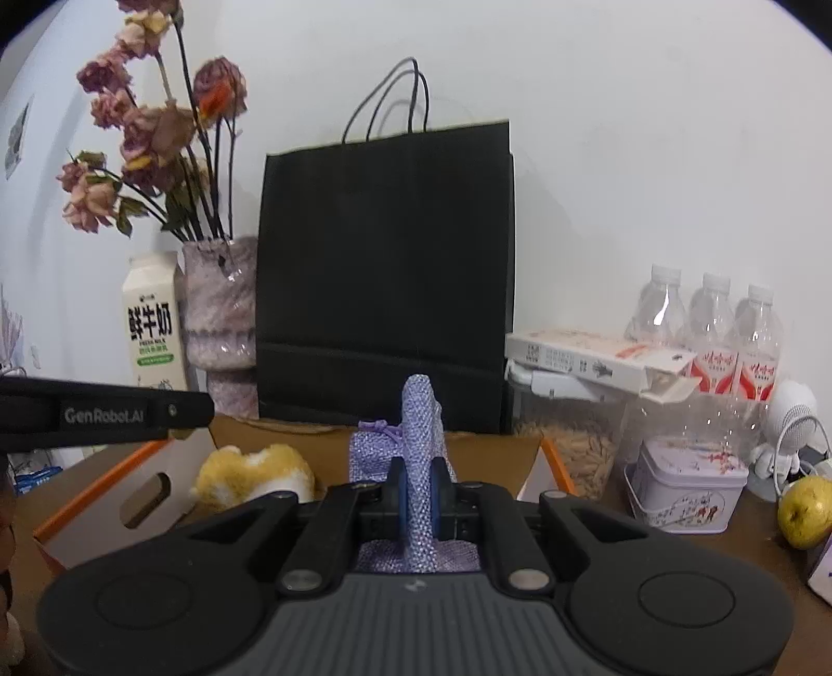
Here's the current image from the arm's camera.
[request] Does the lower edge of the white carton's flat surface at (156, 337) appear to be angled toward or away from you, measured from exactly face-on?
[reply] away
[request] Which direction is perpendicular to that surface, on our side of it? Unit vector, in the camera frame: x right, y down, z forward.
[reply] [0.36, 0.18, -0.92]
